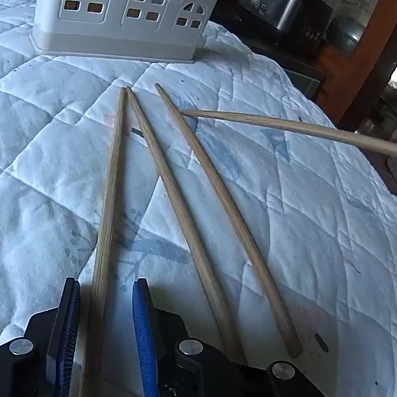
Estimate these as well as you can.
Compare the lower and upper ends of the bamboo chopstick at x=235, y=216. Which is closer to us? Lower
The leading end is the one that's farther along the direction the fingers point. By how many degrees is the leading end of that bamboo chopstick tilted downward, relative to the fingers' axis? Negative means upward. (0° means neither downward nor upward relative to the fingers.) -38
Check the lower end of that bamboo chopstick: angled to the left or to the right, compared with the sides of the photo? Right
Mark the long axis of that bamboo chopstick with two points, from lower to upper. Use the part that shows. x=297, y=356 and x=155, y=84
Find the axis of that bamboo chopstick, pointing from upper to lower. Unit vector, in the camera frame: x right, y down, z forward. [0.39, 0.77, -0.51]
